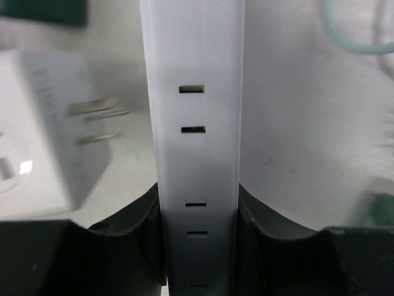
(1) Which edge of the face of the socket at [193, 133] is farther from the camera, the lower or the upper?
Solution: lower
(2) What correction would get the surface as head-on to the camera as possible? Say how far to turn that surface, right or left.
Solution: 0°
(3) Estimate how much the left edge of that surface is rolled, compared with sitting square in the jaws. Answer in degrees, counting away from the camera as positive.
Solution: -2
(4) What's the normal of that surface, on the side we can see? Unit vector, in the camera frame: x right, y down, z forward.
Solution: x=0.01, y=0.31, z=-0.95
